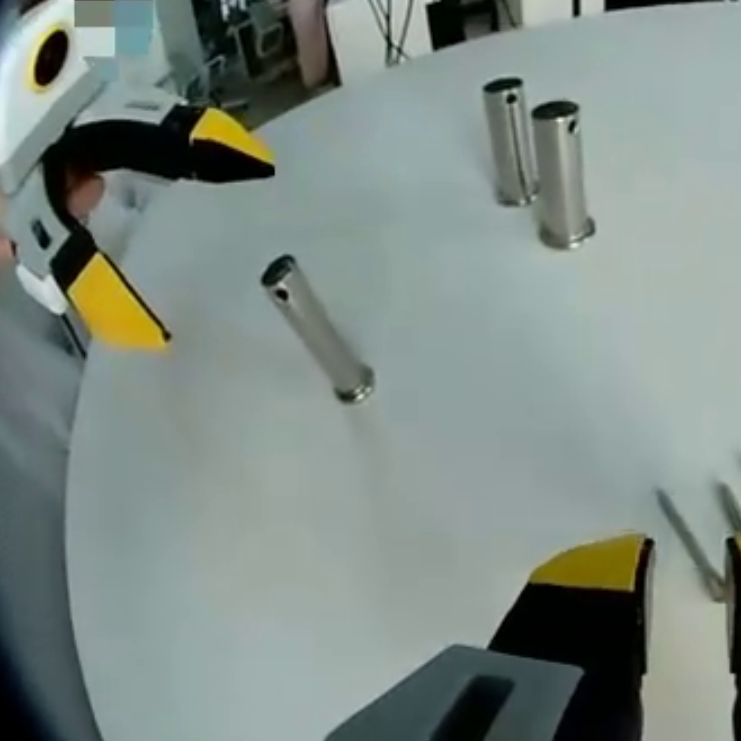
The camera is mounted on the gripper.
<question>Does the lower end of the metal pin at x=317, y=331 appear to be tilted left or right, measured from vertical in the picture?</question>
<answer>right</answer>
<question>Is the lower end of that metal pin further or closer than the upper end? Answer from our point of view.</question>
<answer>further</answer>
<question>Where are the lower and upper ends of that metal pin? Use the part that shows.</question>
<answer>x=366, y=397 and x=272, y=262</answer>
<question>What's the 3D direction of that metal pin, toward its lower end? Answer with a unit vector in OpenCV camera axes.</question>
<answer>[0.43, 0.56, 0.71]</answer>
